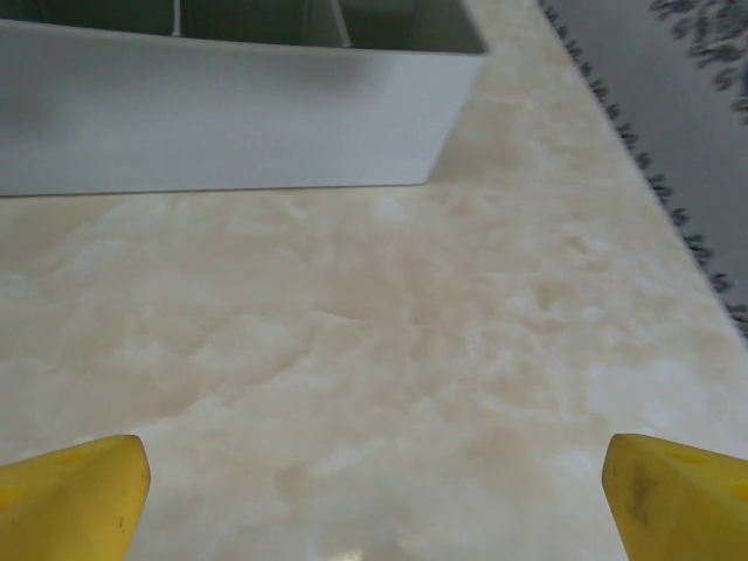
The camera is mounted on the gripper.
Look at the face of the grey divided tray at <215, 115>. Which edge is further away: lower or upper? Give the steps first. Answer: Normal (right, down, forward): (0.21, 0.86, -0.46)
Result: The lower edge.
